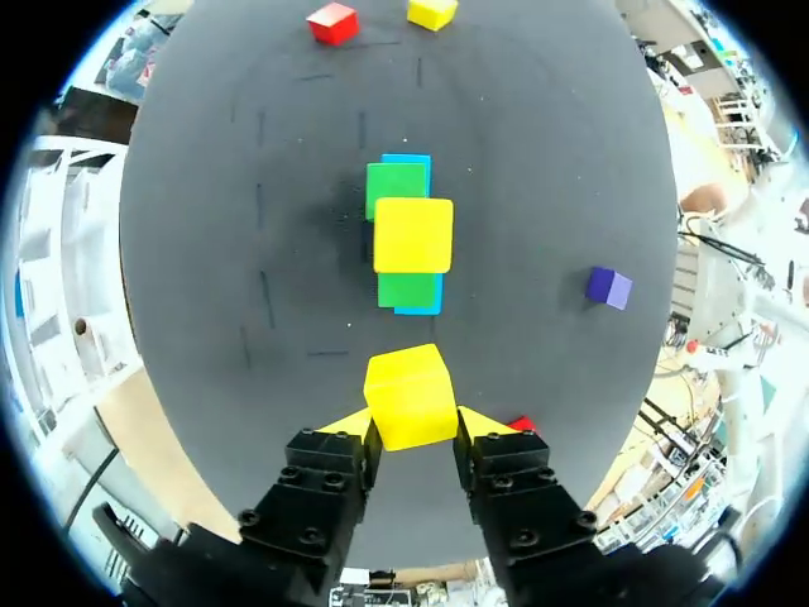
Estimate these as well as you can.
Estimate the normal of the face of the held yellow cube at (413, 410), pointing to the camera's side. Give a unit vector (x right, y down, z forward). (0.05, 0.19, -0.98)
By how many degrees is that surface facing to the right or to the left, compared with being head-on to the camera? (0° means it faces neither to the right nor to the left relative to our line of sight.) right by 6°
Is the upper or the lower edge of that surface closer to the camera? upper
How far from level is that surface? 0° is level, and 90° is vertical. 3°
